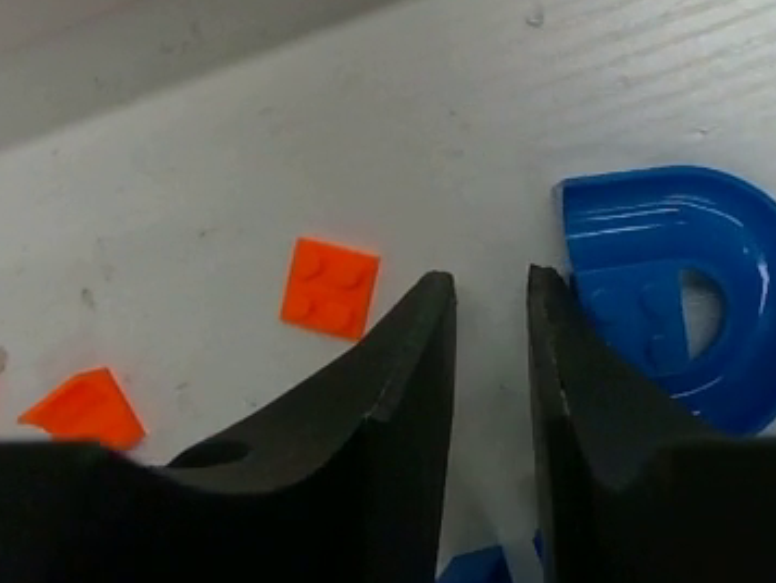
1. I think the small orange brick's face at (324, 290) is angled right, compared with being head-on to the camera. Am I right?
no
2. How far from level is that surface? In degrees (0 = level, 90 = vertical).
2°
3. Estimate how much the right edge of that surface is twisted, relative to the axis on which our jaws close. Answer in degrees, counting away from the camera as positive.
-10
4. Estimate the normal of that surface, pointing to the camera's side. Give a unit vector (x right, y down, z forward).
[-0.33, 0.10, -0.94]
